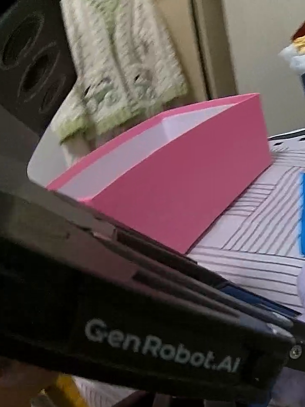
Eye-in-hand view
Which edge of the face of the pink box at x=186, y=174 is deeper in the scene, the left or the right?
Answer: the right edge
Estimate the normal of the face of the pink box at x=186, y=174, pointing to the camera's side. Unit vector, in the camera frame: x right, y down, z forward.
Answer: x=0.65, y=0.01, z=-0.76
